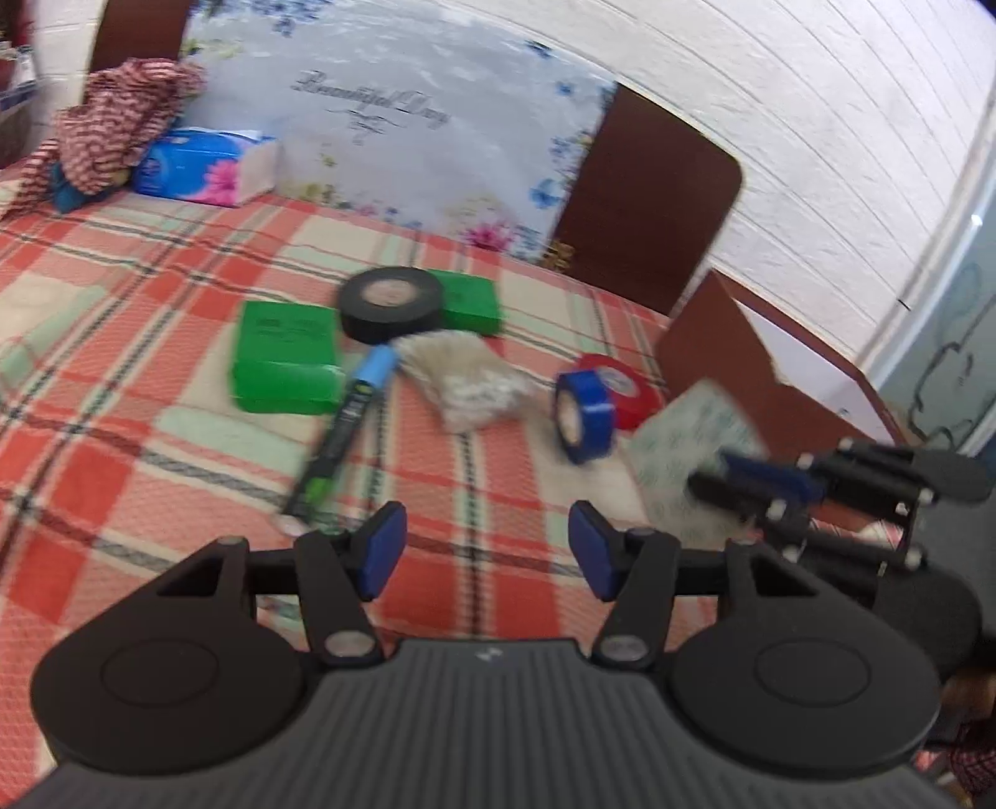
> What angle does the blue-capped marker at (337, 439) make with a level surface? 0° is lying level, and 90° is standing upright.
5°
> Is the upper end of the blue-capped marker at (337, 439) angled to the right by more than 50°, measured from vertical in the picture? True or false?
false
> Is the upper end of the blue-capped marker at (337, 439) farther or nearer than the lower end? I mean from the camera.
farther
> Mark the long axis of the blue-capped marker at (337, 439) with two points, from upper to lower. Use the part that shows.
(389, 345) and (289, 535)
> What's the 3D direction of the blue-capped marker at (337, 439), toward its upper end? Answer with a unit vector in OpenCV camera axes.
x=0.15, y=-0.66, z=0.73
